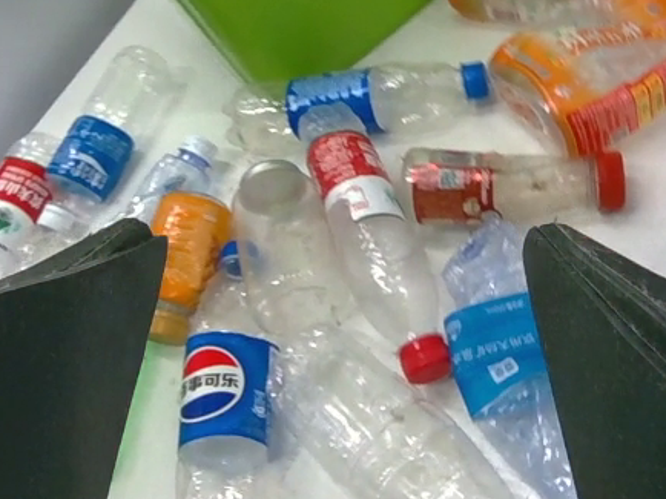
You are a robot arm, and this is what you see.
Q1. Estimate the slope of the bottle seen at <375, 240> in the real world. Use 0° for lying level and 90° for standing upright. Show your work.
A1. Ends: lower <431, 382>; upper <321, 105>
Axis, upper to lower (right, down, forward): (0.32, 0.87, -0.37)
Up: (-0.40, -0.49, -0.78)
Result: 15°

